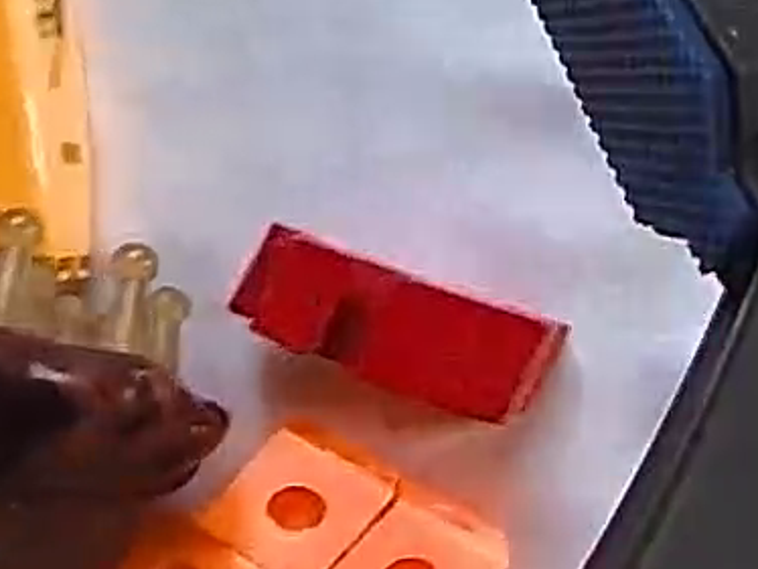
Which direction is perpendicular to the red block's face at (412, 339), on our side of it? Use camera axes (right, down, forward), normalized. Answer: [-0.10, 0.07, -0.99]
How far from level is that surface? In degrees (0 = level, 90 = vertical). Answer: 2 degrees.
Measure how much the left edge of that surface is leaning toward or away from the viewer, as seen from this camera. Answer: 4 degrees away from the viewer.
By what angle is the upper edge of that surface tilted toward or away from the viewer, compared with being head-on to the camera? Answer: 7 degrees toward the viewer.
